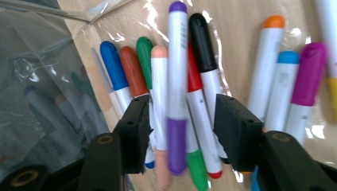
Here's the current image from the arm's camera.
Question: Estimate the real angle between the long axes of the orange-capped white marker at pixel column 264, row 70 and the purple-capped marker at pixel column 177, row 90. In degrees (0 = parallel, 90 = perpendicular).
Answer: 9 degrees

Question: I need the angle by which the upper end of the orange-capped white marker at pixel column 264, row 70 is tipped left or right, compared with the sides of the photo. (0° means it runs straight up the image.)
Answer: right by 13 degrees

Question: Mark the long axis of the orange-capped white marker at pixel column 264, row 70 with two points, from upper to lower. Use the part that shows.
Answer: column 277, row 15 and column 253, row 119

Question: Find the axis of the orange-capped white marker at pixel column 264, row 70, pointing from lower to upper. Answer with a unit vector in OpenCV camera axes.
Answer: [0.08, -0.96, -0.26]

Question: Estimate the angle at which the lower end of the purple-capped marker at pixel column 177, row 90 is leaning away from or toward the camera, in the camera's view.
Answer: away from the camera by 6 degrees

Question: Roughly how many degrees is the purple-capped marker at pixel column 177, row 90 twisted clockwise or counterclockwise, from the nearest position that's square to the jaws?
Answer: 0 degrees

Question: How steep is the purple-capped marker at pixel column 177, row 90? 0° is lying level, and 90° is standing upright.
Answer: 7 degrees

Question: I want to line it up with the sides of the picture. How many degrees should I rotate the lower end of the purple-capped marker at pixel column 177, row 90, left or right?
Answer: turn it right by 1 degree

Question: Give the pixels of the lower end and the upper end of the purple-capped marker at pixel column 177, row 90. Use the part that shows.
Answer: column 175, row 175 and column 179, row 1

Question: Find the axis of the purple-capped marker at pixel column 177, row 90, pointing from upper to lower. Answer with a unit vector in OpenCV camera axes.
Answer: [-0.01, 0.99, 0.12]

